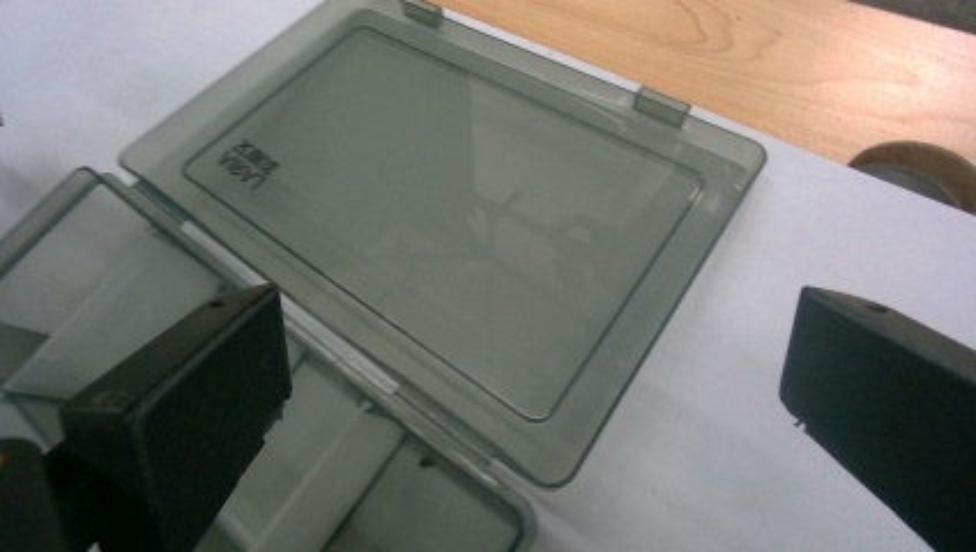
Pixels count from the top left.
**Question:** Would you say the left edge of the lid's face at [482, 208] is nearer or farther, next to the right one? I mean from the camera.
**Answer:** Farther.

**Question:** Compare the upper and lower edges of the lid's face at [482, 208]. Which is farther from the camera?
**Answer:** The upper edge.

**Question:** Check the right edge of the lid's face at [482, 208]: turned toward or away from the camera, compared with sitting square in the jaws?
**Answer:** Toward the camera.

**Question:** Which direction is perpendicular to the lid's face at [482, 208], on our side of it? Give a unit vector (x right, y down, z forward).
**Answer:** (-0.14, -0.38, -0.91)

